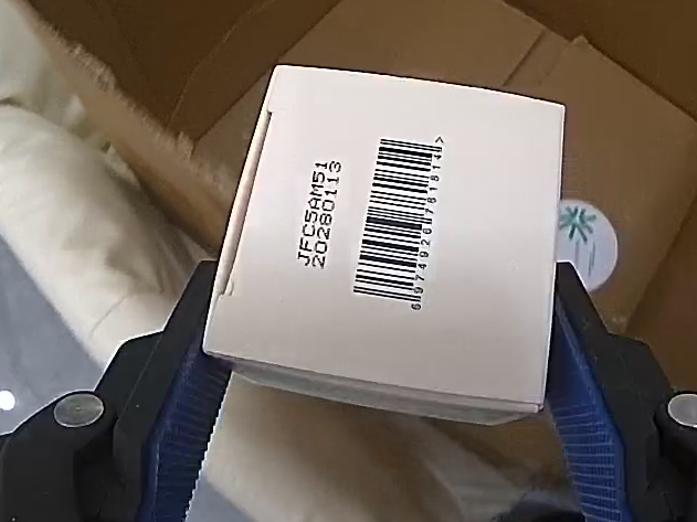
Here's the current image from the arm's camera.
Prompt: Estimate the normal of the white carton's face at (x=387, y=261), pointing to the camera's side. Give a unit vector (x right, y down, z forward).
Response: x=-0.06, y=-0.25, z=-0.97

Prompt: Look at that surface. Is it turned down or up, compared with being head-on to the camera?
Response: up

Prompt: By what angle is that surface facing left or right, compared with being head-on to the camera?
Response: 0°

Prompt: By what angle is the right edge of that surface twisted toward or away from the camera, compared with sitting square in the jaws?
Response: toward the camera by 2°

